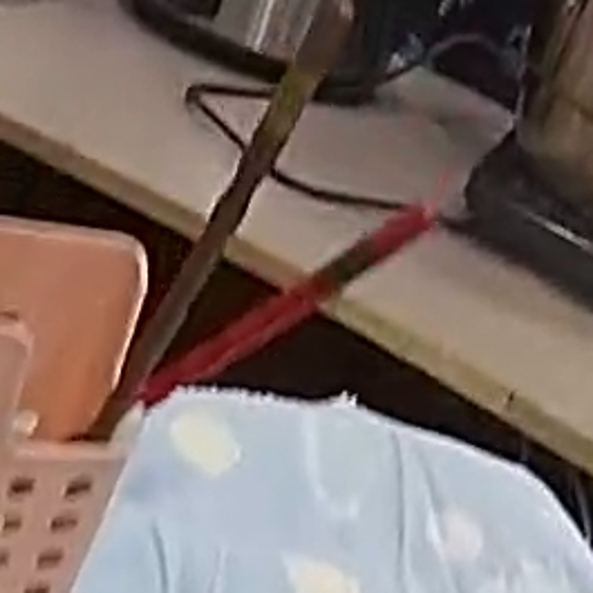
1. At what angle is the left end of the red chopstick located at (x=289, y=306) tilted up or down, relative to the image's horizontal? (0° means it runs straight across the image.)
down by 34°
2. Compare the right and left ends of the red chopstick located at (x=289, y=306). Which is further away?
left
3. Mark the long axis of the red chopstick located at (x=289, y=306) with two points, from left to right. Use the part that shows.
(x=140, y=404) and (x=437, y=206)
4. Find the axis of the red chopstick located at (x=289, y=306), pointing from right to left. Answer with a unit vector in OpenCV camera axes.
[-0.80, 0.53, 0.28]
